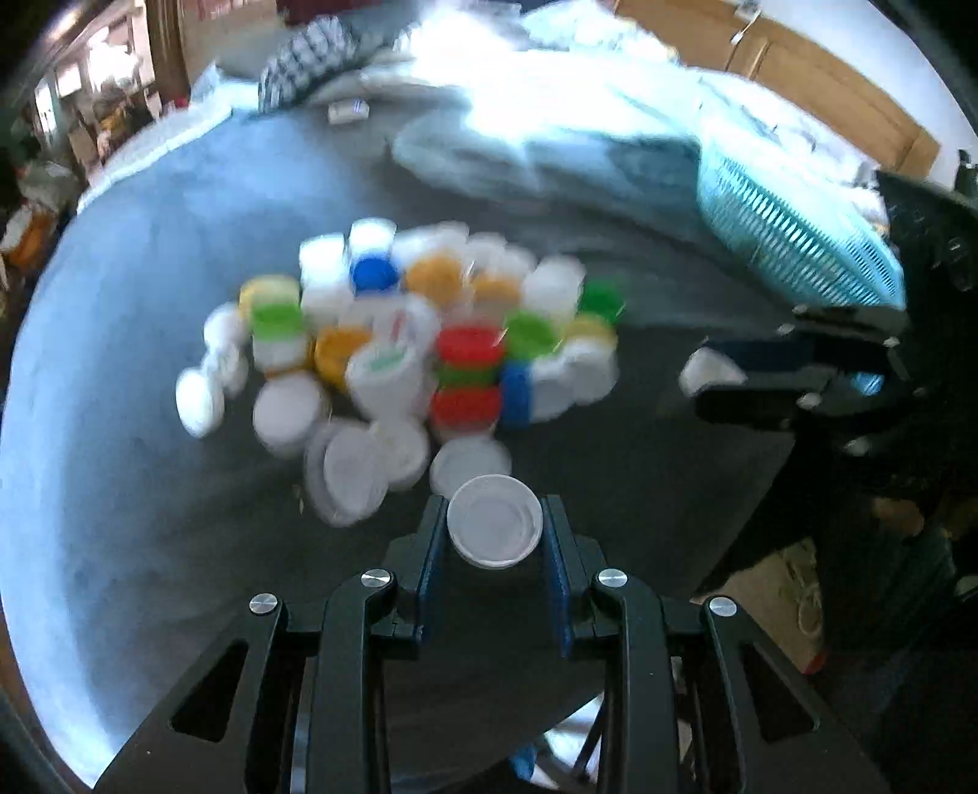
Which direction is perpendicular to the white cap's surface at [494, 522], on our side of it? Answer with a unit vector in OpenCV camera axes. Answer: x=-0.02, y=-0.42, z=-0.91
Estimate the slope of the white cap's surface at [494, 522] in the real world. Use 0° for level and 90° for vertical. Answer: 10 deg
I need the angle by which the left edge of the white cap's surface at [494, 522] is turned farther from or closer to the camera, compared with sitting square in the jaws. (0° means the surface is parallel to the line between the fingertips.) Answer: Farther by 2 deg
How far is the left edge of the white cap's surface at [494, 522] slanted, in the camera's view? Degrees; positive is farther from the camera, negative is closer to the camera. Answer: 0
